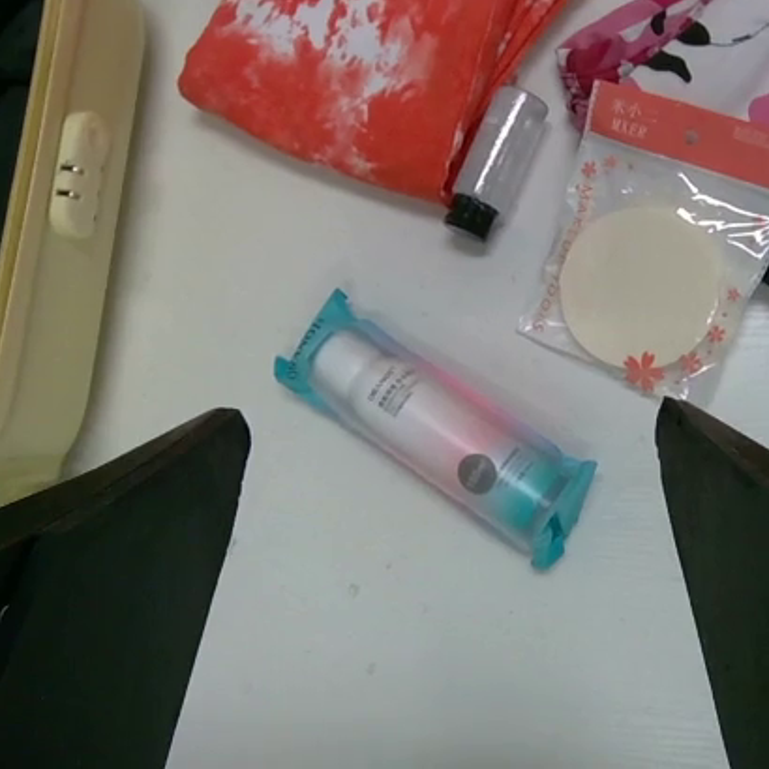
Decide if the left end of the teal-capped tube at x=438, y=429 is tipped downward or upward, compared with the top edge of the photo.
up
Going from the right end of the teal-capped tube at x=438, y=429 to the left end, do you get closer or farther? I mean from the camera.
farther
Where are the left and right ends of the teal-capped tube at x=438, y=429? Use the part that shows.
x=302, y=327 and x=577, y=533
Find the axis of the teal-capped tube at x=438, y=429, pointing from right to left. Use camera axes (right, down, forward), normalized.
(-0.73, -0.55, 0.41)
